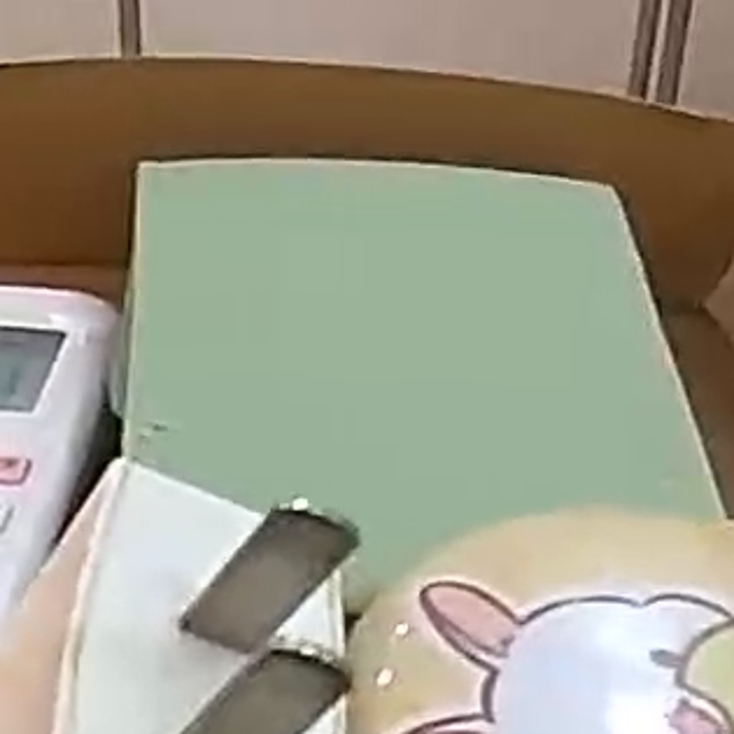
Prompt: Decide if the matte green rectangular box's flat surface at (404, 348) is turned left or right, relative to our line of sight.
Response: Right.

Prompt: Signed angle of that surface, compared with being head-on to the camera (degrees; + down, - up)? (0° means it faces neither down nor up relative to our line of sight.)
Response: -52

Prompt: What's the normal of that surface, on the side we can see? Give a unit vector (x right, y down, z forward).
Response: x=0.08, y=-0.78, z=-0.62

